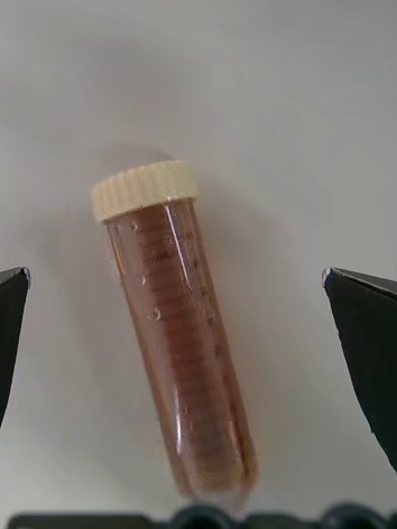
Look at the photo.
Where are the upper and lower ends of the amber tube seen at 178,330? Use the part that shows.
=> 135,168 and 225,511
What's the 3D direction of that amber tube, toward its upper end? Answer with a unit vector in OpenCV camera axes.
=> (-0.25, -0.97, -0.08)
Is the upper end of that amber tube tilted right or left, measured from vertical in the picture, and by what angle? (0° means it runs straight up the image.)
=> 15° left
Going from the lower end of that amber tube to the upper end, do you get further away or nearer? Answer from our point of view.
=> Nearer
